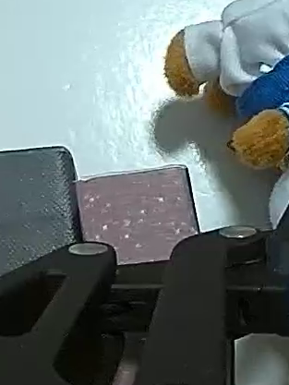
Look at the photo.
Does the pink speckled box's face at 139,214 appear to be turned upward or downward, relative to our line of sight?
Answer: upward
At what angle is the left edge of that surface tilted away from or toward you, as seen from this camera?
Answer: toward me by 2°
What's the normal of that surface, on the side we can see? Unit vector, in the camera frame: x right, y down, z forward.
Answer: [0.04, -0.29, -0.96]
